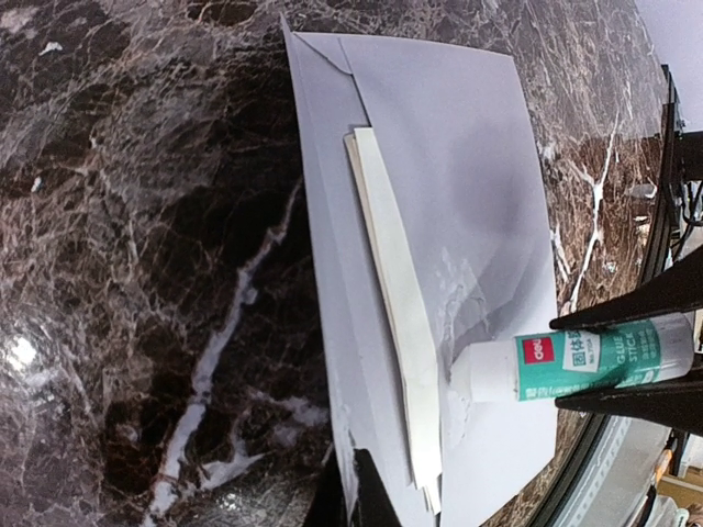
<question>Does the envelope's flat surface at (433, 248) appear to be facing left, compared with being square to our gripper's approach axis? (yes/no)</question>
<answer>No.</answer>
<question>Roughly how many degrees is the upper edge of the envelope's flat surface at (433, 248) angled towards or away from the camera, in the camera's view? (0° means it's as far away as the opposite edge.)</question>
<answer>0 degrees.</answer>
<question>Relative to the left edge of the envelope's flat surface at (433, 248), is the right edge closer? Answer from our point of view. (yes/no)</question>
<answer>No.</answer>
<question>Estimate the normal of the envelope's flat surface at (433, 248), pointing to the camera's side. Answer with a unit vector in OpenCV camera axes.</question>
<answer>x=0.51, y=0.03, z=-0.86</answer>
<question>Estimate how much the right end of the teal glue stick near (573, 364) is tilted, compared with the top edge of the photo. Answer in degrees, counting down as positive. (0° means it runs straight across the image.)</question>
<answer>-7</answer>
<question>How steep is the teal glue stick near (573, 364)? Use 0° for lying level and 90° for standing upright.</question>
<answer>50 degrees.</answer>
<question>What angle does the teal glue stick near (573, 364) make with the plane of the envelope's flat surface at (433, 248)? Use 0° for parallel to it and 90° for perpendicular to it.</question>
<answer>50 degrees.</answer>
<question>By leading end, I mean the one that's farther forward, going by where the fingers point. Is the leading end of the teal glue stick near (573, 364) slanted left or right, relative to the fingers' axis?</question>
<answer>Left.</answer>
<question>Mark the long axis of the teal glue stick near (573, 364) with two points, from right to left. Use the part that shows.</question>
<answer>(694, 344) and (451, 375)</answer>
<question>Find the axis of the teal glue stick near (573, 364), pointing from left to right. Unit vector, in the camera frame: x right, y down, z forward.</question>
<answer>x=0.93, y=-0.12, z=-0.35</answer>
